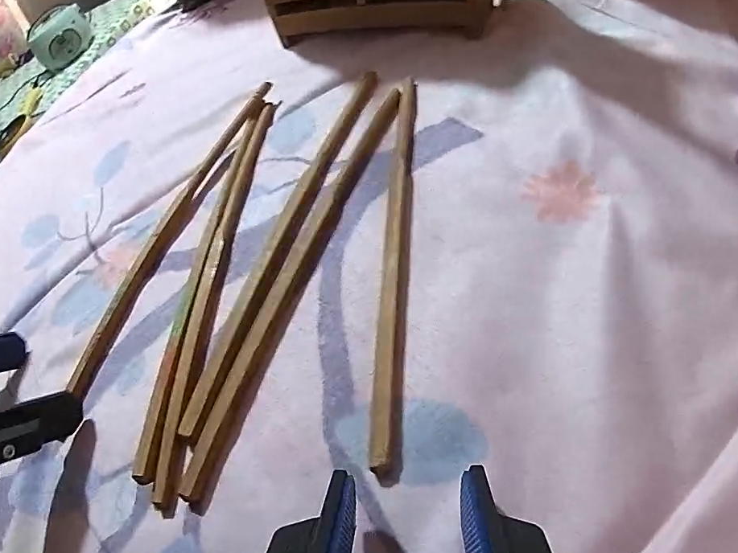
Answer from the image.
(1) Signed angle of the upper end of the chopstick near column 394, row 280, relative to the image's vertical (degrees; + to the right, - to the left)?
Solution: 4
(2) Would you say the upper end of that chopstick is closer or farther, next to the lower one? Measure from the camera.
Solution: farther
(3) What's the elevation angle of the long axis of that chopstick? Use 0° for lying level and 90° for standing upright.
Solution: 0 degrees
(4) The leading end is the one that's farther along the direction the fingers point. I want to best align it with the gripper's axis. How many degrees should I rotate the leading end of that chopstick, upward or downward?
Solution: turn it 47 degrees downward
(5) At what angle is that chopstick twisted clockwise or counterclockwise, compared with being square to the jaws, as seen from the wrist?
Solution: 3 degrees clockwise
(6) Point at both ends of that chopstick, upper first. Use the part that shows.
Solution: column 409, row 80 and column 381, row 481
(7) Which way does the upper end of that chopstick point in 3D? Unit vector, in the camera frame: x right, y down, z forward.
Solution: (0.08, -0.79, 0.60)
